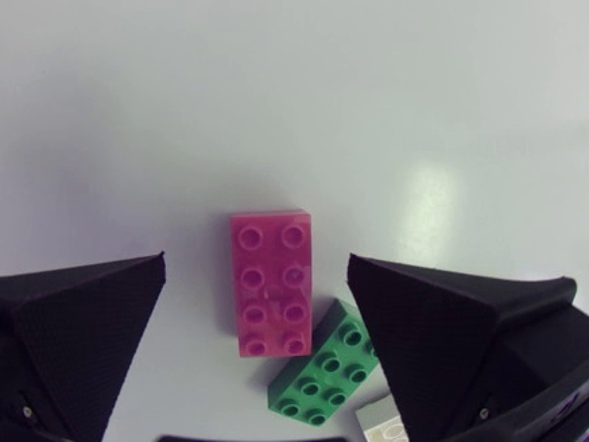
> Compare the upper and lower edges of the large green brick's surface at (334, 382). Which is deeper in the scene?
Lower.
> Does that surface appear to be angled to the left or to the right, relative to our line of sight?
Right.
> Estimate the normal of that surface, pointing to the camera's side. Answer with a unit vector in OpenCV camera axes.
x=0.08, y=0.11, z=-0.99
